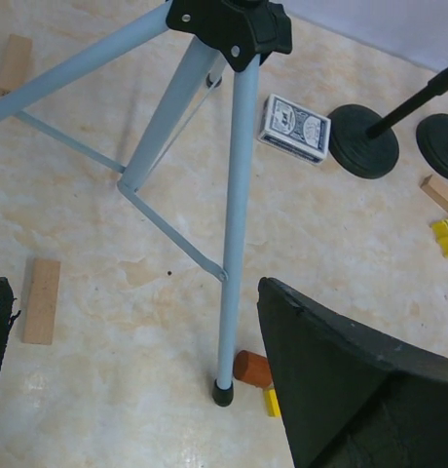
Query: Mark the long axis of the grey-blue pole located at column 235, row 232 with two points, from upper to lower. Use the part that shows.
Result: column 247, row 57 and column 222, row 404
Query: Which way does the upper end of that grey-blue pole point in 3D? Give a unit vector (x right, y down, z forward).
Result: x=0.04, y=-0.83, z=-0.56
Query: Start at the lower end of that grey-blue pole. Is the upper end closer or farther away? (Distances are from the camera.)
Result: Closer.
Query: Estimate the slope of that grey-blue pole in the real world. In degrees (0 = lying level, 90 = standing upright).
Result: 50°.
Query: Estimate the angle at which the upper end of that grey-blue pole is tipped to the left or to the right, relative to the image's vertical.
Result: 4° to the right.
